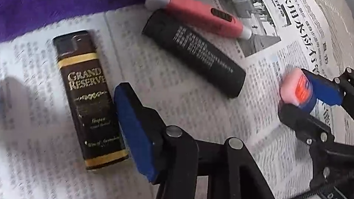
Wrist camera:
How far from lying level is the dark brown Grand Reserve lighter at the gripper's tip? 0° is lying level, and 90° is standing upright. 2 degrees.
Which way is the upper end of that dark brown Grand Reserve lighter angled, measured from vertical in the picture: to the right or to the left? Left.
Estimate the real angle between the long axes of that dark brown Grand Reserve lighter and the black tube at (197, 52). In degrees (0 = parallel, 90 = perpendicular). 38 degrees.
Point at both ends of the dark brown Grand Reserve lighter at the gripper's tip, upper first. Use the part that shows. (70, 33) and (107, 165)
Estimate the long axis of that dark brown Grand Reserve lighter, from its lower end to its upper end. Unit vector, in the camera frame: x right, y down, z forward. [-0.35, -0.94, 0.00]
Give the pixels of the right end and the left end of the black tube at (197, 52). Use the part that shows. (243, 88) and (148, 19)
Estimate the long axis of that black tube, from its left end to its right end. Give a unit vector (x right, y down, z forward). [0.79, 0.54, 0.30]
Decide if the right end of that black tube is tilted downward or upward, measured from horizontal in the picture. Down.
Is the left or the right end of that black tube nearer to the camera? Left.
